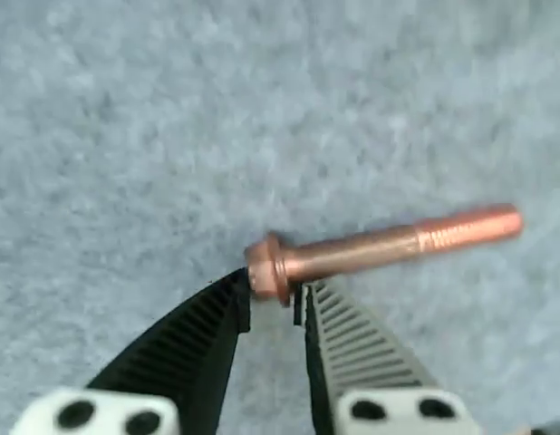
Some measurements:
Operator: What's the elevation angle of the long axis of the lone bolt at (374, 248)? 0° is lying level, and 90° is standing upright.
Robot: 2 degrees
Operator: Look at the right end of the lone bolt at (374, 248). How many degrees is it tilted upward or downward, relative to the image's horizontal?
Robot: 12 degrees up
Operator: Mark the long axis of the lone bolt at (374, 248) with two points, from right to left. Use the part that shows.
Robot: (522, 217) and (248, 275)
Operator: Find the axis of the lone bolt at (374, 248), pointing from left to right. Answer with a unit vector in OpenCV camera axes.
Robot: (0.98, -0.21, 0.01)
